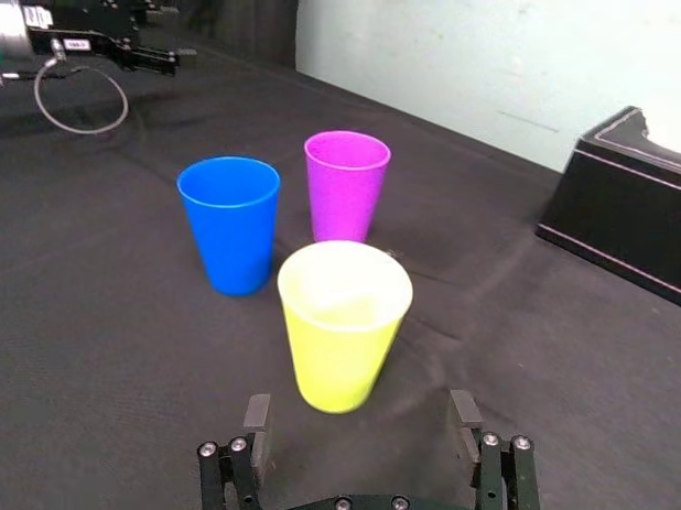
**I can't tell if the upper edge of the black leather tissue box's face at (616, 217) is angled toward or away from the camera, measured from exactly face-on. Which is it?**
Toward.

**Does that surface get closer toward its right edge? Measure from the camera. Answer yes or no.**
Yes.

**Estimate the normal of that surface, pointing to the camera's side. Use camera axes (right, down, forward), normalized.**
x=-0.70, y=0.41, z=-0.58

